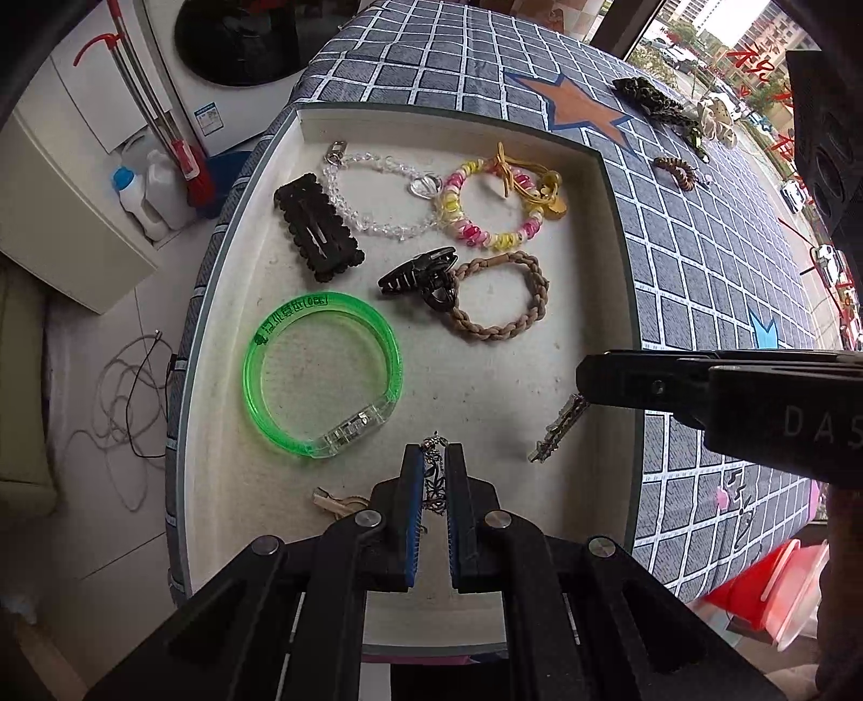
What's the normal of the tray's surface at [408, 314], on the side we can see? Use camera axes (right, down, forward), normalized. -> [0.12, -0.24, -0.96]
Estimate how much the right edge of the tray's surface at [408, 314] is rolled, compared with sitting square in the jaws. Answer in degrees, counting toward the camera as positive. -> -6
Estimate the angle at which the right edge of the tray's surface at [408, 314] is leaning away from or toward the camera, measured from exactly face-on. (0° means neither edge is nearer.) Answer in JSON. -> {"direction": "away", "degrees": 3}
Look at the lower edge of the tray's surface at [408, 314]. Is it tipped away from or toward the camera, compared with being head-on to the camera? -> Toward.
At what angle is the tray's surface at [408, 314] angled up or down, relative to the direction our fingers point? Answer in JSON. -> {"direction": "up", "degrees": 26}
